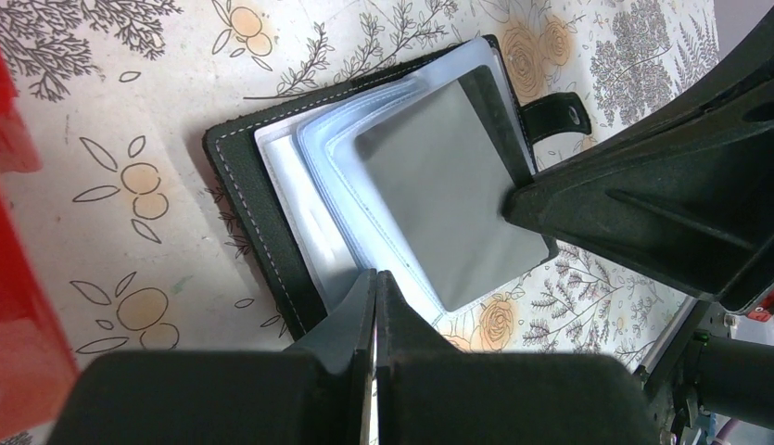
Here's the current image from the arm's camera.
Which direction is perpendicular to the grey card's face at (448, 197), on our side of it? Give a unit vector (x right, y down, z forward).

[0.31, 0.22, -0.92]

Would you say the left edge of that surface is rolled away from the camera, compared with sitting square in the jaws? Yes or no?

No

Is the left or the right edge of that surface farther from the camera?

The right edge

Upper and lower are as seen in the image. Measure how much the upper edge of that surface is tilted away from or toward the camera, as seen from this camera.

11° toward the camera

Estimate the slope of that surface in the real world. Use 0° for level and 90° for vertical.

23°

